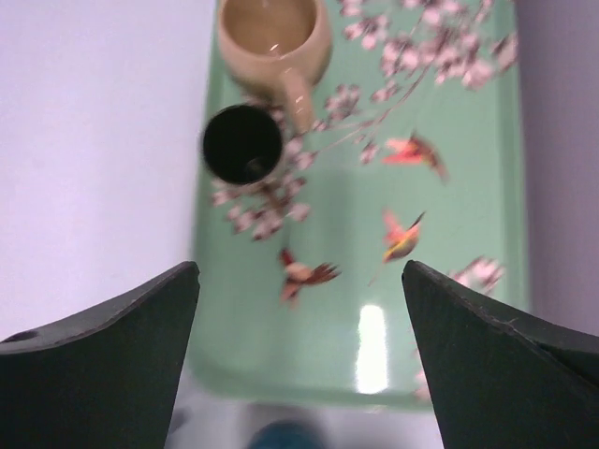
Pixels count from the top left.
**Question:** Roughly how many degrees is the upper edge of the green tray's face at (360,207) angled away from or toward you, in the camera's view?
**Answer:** 12° away from me

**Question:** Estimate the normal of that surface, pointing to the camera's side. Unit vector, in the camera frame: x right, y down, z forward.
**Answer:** [-0.07, -0.16, -0.99]

